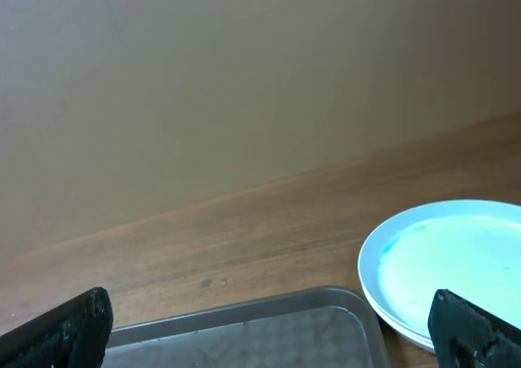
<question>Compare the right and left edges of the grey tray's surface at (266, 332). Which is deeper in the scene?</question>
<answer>the left edge</answer>
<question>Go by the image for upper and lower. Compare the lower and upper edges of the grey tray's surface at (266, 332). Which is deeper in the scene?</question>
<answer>the upper edge</answer>
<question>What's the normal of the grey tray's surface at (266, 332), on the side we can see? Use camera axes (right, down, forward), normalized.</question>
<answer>x=-0.32, y=-0.86, z=-0.40</answer>
